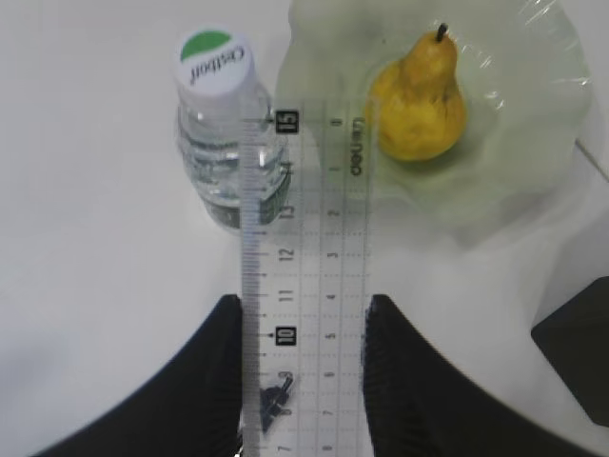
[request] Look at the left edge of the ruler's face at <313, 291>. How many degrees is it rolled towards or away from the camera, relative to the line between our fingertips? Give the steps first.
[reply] Normal (right, down, forward): x=0.04, y=0.24, z=-0.97
Line between the fingertips: x=1.00, y=-0.01, z=0.02
Result: towards the camera by 1 deg
